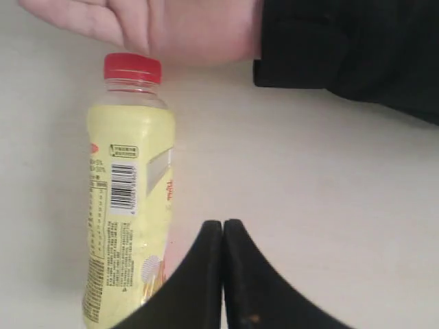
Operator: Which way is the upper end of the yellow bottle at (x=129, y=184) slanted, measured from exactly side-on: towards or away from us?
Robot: Towards us.
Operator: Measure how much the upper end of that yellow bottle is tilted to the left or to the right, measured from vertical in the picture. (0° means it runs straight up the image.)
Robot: 0 deg.
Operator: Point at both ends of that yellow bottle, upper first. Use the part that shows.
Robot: (x=128, y=53) and (x=129, y=326)
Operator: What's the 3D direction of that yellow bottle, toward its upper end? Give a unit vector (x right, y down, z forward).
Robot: [0.01, -0.99, -0.10]
